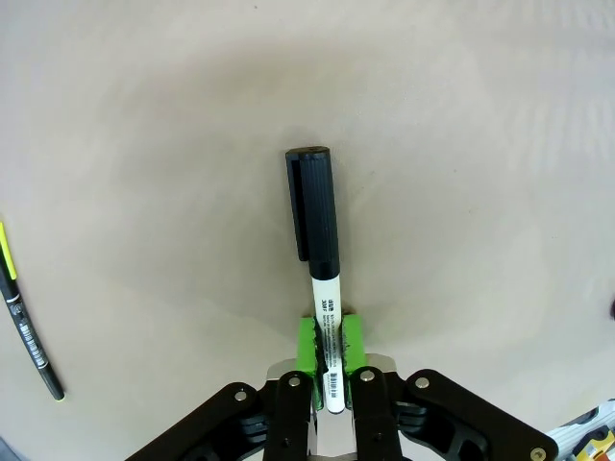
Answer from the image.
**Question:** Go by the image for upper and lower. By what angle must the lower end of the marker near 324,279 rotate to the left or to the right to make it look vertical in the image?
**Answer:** turn it left by 7°

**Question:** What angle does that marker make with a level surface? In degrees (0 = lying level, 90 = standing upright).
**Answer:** 4°

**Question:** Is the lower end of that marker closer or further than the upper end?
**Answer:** further

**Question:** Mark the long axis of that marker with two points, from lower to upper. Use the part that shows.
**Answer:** 340,412 and 306,147

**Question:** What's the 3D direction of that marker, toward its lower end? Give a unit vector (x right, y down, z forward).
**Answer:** x=0.13, y=0.94, z=0.31

